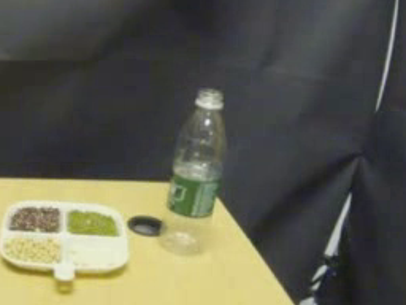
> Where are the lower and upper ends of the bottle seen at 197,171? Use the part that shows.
181,254 and 209,88
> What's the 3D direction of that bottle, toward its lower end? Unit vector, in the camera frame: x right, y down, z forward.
x=-0.15, y=0.98, z=0.14
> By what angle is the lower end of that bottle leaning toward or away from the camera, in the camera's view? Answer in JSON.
{"direction": "away", "degrees": 11}
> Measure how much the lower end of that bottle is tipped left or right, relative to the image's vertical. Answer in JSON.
{"direction": "left", "degrees": 10}
